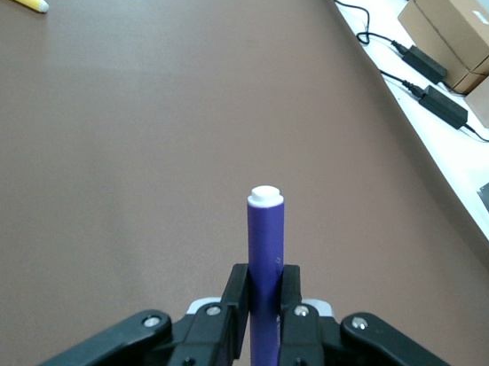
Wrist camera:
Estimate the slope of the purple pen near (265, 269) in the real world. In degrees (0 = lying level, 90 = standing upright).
44°
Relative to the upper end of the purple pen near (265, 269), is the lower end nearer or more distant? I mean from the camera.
more distant
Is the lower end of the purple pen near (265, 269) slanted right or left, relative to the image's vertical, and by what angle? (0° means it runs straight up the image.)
2° left
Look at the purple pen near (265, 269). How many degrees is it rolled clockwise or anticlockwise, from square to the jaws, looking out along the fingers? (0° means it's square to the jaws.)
4° clockwise
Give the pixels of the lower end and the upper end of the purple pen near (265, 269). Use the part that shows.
(262, 365) and (268, 186)
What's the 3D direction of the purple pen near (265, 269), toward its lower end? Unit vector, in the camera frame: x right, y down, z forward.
(-0.02, 0.97, 0.23)
